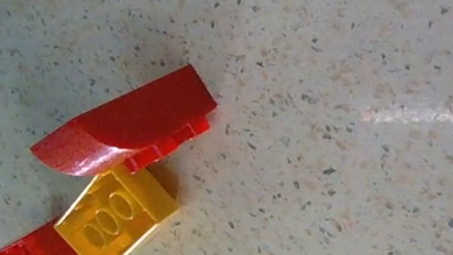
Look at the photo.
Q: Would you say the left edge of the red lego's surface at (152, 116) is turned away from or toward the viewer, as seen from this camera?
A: Toward.
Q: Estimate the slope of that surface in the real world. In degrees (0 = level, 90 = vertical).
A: 88°.
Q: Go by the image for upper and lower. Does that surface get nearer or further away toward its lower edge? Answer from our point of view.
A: Nearer.
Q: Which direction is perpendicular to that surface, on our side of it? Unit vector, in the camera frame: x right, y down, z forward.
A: (0.51, -0.33, -0.79)
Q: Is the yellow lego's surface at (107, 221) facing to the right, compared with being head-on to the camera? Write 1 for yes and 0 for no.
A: 0
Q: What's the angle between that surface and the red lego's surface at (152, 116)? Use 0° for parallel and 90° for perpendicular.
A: 87°.
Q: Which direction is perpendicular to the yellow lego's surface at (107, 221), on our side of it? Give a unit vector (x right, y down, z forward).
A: (-0.65, 0.39, -0.65)
